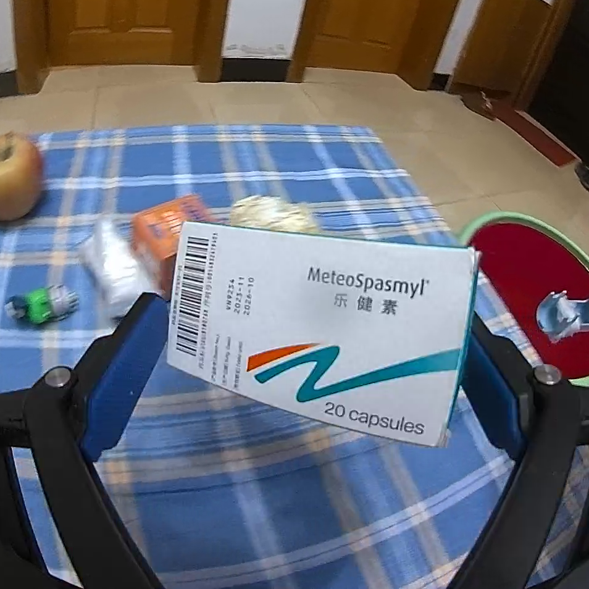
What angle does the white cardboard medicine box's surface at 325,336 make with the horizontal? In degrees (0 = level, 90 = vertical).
50 degrees
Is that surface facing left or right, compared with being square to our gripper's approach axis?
Left
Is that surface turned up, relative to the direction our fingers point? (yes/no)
Yes
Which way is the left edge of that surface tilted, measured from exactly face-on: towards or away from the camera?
Away
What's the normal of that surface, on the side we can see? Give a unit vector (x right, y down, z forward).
x=-0.46, y=-0.04, z=-0.89
